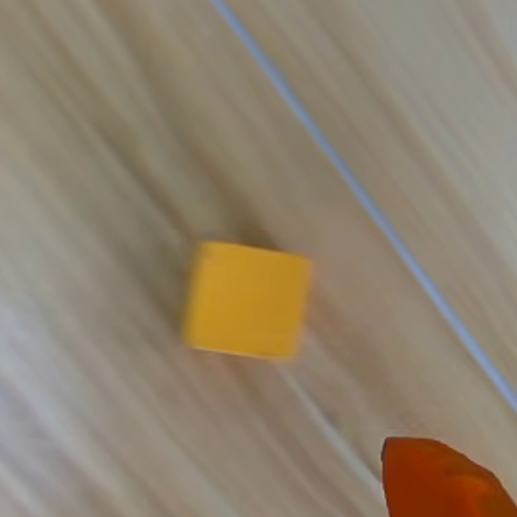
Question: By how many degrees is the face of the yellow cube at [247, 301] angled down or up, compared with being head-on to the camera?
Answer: 3 degrees down

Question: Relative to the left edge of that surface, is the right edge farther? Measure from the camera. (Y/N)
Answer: Y

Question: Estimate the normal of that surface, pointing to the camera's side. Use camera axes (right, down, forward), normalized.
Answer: x=0.19, y=-0.01, z=-0.98

